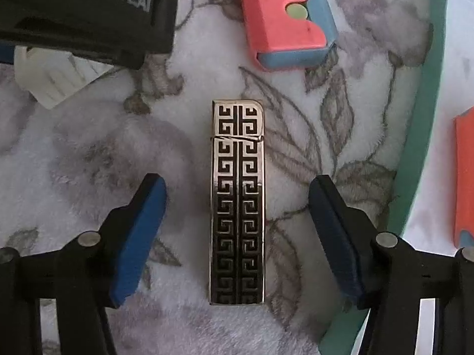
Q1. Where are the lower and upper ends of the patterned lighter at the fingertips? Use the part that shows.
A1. x=239, y=305 and x=238, y=99

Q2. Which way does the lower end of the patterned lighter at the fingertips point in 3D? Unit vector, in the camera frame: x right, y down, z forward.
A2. (0.00, 0.99, -0.12)

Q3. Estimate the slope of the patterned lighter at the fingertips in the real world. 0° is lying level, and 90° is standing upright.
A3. 1 degree

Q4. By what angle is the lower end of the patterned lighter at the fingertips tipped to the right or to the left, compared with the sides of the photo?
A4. 0 degrees

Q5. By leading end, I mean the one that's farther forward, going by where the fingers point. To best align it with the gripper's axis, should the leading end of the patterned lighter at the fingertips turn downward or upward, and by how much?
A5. turn it 54 degrees downward

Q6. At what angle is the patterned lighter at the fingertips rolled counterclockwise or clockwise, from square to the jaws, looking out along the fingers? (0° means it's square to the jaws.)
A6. 0 degrees

